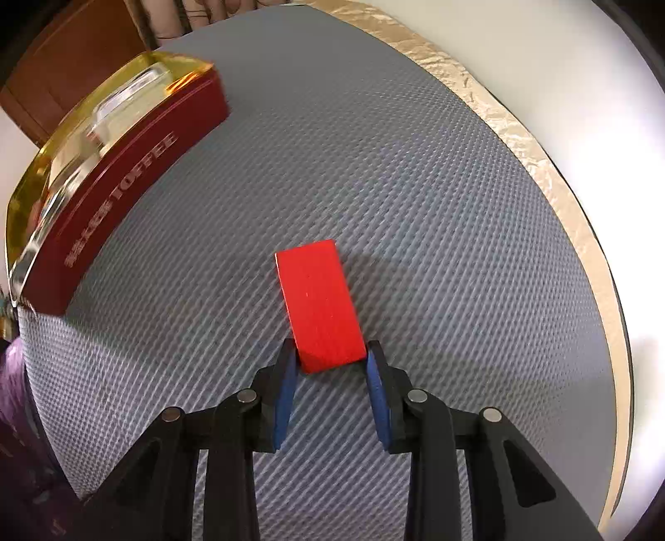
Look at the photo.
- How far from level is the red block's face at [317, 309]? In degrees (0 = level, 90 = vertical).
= 4 deg.
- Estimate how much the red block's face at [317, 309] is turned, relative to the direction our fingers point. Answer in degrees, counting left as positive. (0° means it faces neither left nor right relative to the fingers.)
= -1
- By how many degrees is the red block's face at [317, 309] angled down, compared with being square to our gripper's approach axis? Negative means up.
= -24
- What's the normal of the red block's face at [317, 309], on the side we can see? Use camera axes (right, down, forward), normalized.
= [0.02, -0.22, -0.98]
